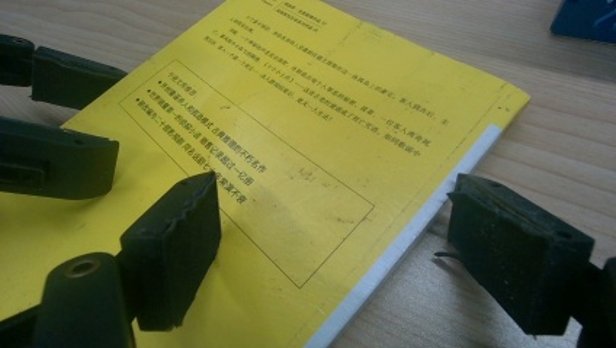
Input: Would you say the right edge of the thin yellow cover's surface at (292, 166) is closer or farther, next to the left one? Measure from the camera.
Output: Closer
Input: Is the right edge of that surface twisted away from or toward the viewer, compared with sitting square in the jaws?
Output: Toward
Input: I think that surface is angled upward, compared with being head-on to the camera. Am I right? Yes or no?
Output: Yes
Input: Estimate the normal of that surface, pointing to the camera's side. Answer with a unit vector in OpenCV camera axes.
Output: x=-0.14, y=-0.48, z=-0.87
